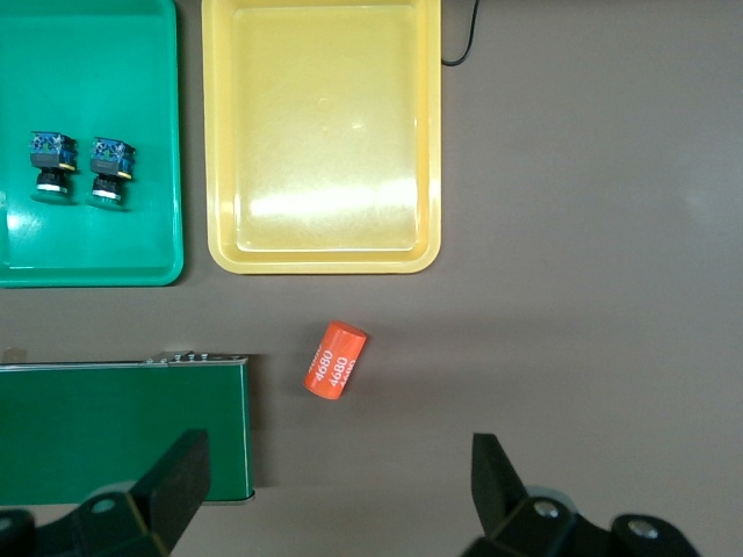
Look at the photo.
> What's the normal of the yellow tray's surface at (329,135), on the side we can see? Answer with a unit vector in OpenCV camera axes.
x=-0.01, y=0.07, z=-1.00
